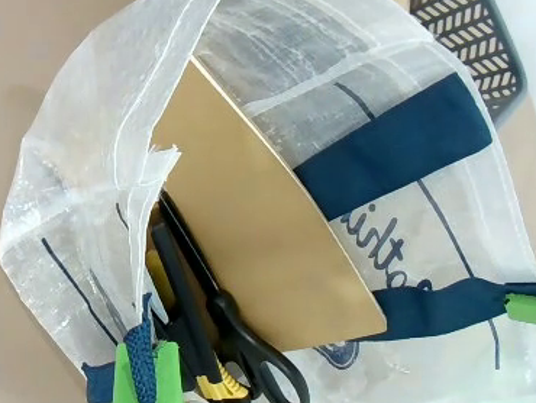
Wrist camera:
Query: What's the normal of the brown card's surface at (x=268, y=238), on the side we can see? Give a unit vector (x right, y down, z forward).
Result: x=-0.39, y=0.57, z=-0.73
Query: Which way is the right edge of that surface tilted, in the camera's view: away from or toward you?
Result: toward
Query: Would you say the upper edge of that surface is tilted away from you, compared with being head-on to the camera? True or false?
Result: false
